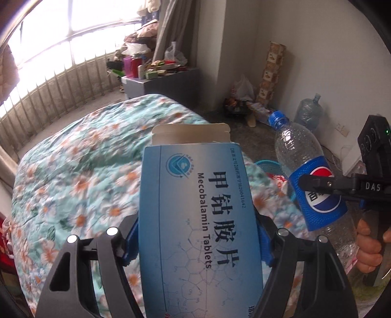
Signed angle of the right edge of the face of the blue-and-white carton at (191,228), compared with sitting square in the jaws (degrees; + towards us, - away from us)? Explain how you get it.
Normal (right, down, forward): x=0.04, y=-0.52, z=-0.86
Line between the fingertips: x=1.00, y=0.01, z=0.01
Result: -2
